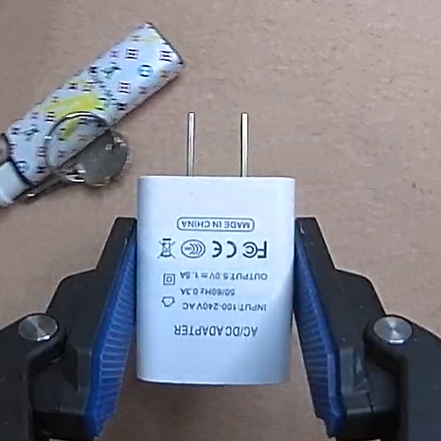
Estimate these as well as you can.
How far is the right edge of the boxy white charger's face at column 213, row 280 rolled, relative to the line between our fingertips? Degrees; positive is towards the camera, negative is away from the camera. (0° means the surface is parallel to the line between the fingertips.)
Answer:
2
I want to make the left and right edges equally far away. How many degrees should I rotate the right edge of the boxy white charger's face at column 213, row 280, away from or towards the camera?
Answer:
Turn it away from the camera by 2 degrees
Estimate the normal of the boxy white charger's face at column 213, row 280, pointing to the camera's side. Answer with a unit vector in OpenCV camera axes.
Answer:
[-0.02, -0.05, -1.00]
